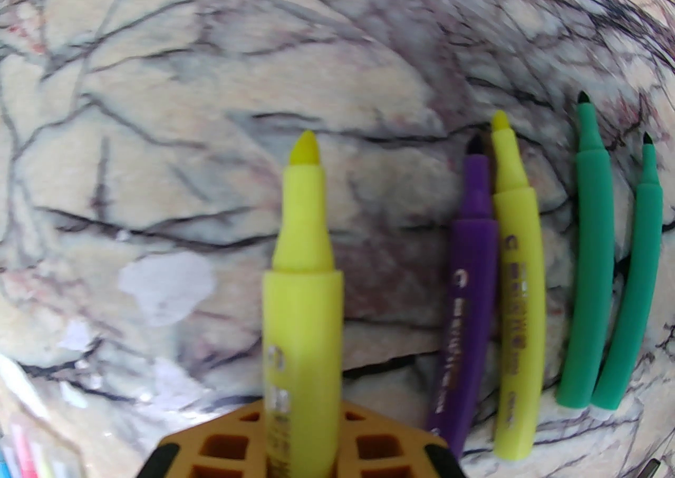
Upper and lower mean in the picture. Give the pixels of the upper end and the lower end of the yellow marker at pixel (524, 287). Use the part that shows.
(498, 111) and (510, 460)
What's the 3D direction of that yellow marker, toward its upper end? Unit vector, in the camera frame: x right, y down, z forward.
[-0.09, -0.99, 0.06]
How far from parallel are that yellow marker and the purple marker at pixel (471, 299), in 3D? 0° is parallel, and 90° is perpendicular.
9°
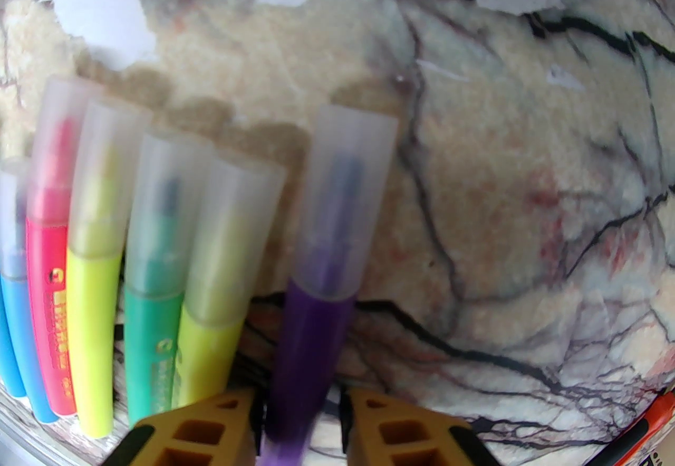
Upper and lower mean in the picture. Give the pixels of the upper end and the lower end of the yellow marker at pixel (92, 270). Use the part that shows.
(121, 100) and (98, 437)
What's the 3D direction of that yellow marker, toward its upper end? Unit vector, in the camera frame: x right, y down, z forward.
[0.37, -0.88, -0.30]
